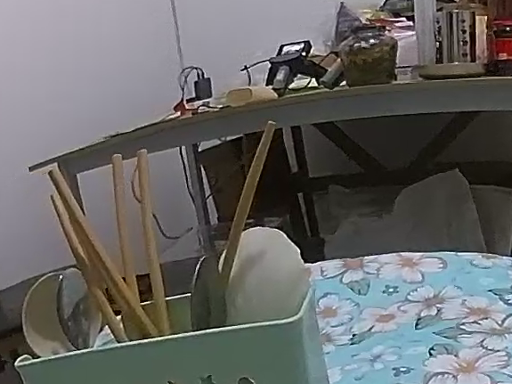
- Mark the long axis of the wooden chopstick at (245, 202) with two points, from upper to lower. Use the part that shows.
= (272, 122) and (222, 283)
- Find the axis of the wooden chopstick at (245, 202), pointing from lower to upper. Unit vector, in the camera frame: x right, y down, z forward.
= x=0.28, y=-0.95, z=-0.10
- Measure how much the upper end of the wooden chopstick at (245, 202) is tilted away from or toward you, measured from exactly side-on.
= toward me by 7°
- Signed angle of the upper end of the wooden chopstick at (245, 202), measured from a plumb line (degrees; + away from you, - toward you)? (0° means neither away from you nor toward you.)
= 3
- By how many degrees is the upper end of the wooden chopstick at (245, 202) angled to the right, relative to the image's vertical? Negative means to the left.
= 17
